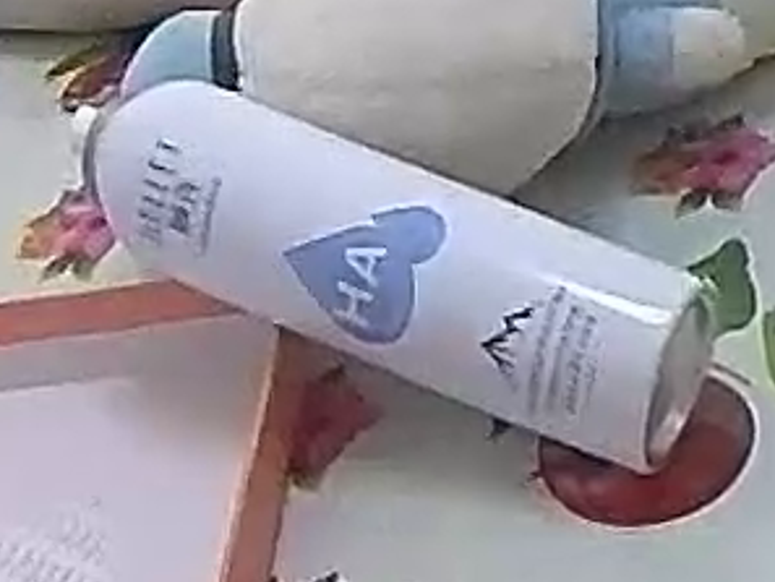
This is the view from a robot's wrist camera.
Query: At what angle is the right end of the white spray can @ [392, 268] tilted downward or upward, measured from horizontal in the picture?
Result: 23° down
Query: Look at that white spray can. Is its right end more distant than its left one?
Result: no
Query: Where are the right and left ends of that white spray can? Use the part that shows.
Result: [700, 392] and [92, 137]
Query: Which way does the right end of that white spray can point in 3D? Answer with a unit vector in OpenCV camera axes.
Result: [0.85, 0.32, -0.41]
